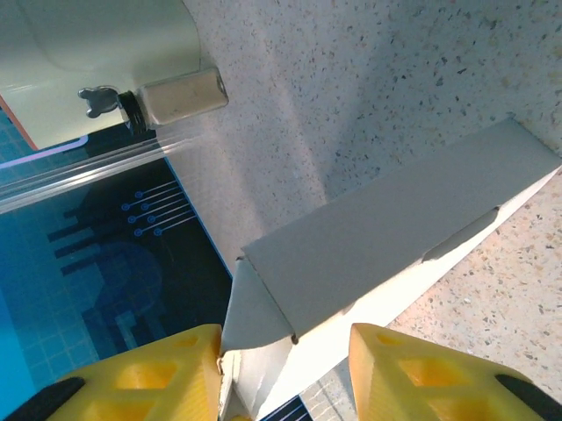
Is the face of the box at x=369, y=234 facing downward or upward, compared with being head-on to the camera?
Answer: up
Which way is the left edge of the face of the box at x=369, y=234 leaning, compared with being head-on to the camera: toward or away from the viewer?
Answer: toward
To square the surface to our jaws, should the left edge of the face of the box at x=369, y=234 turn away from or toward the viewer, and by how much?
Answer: turn it 7° away from the viewer
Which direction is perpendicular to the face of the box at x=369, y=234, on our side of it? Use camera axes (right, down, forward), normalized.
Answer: (0.11, -0.57, -0.81)
